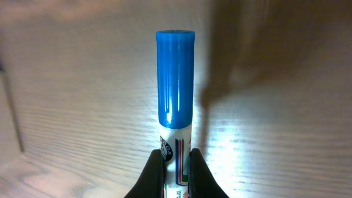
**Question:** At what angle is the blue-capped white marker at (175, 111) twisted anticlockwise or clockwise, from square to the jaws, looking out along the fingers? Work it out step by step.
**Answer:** Ends: upper (173, 30); lower (177, 197)
Axis, lower to upper (right, down, forward): x=-0.02, y=-0.94, z=-0.33
Fingers: x=0.00, y=-0.42, z=0.91
Result: Anticlockwise by 2 deg.

